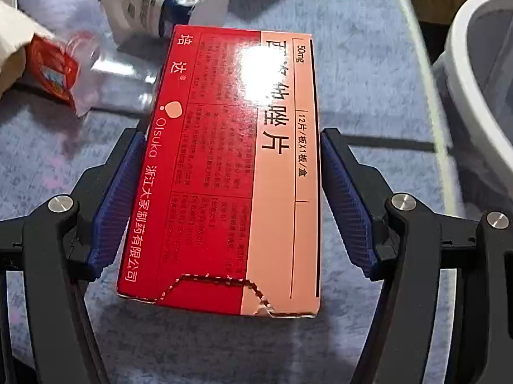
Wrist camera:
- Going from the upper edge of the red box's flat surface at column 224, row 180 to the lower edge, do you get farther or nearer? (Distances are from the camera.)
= nearer
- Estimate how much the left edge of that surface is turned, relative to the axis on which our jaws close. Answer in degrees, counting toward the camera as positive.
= -2
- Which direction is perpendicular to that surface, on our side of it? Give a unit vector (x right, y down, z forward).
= x=0.05, y=-0.33, z=-0.94
